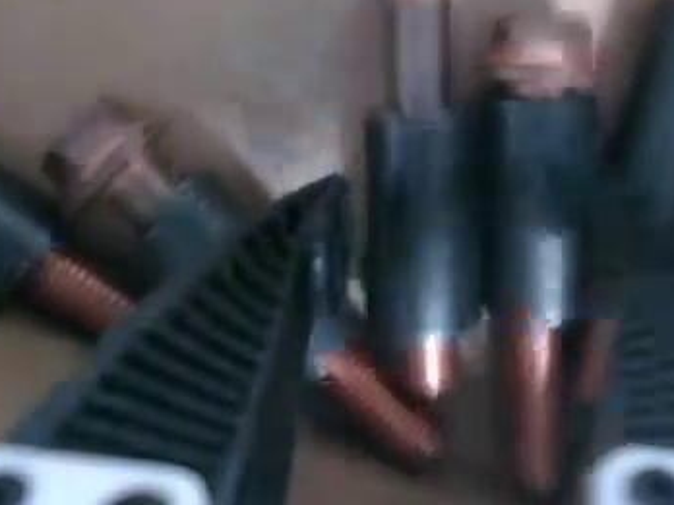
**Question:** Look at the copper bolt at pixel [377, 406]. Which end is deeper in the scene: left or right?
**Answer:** the right end

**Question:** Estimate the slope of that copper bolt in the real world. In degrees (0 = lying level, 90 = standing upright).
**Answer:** 11 degrees

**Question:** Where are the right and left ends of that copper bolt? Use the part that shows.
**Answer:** [436, 460] and [320, 355]

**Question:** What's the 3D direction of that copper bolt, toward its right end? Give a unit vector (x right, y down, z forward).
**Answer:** (0.70, 0.64, 0.31)

